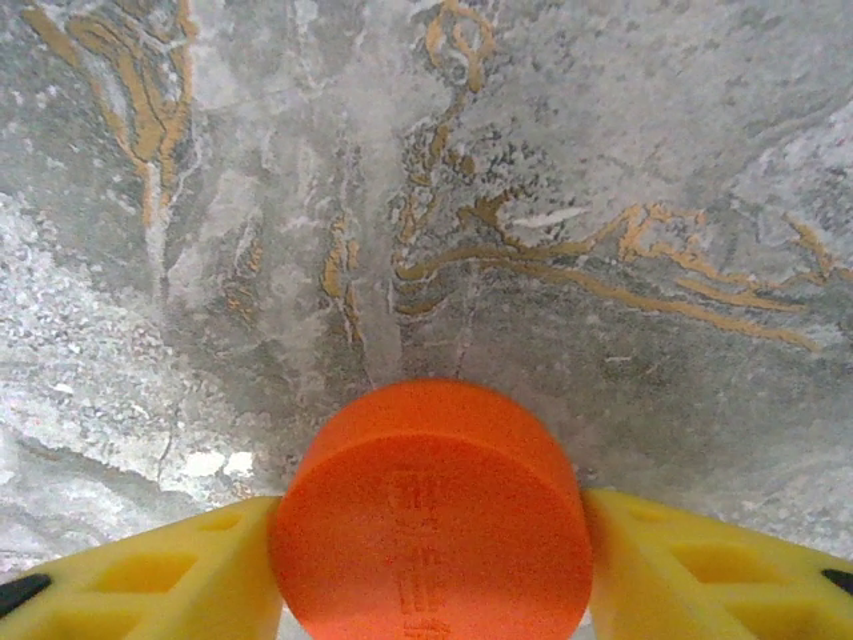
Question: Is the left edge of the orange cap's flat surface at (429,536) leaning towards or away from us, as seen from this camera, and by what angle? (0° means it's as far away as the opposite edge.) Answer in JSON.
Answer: {"direction": "away", "degrees": 6}

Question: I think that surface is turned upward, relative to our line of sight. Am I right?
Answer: Nope

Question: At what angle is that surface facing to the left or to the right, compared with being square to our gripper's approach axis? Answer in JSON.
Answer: {"direction": "left", "degrees": 5}

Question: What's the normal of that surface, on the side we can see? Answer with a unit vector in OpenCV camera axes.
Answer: x=-0.08, y=0.33, z=-0.94

